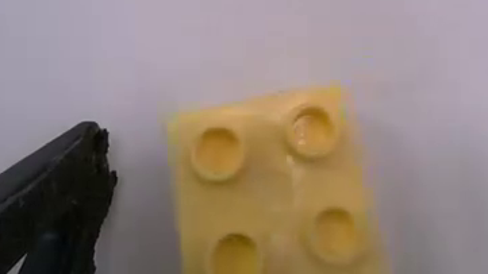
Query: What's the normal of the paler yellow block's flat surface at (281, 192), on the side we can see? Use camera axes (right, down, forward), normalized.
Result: [0.13, -0.05, -0.99]
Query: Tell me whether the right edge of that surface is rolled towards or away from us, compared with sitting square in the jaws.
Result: Away
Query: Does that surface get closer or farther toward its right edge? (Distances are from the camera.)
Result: Farther
